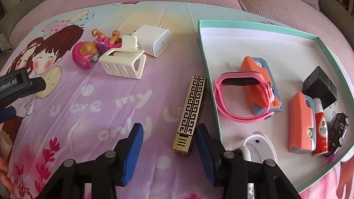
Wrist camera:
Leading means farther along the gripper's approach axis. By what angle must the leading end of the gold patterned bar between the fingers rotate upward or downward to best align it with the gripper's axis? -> Turn it down by 45°
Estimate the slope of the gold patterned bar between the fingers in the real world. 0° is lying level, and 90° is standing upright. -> 0°
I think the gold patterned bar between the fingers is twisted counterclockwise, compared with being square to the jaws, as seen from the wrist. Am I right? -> No
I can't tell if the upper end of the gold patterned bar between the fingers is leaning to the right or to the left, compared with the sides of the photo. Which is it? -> Right
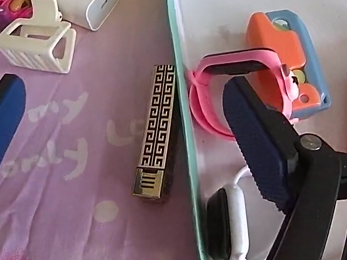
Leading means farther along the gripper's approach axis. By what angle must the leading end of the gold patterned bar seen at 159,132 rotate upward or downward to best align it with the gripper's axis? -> Turn it down by 34°
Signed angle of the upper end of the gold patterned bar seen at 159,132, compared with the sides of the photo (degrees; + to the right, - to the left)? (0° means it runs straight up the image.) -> 7
